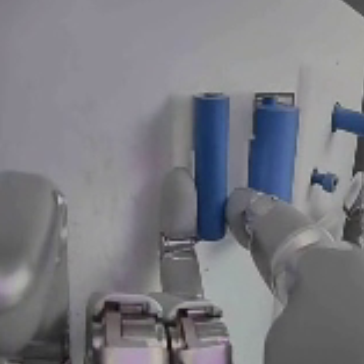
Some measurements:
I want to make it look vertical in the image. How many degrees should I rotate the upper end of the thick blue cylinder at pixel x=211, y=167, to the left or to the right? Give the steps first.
Ends: upper x=212, y=93; lower x=212, y=239
Result: 0°
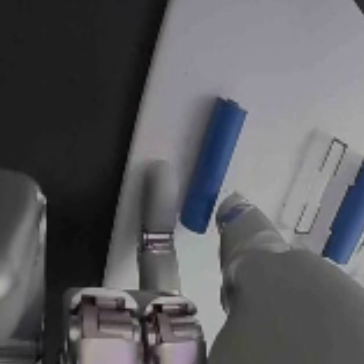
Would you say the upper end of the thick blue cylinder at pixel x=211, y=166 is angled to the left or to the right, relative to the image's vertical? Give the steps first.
Ends: upper x=233, y=103; lower x=190, y=229
Result: to the right
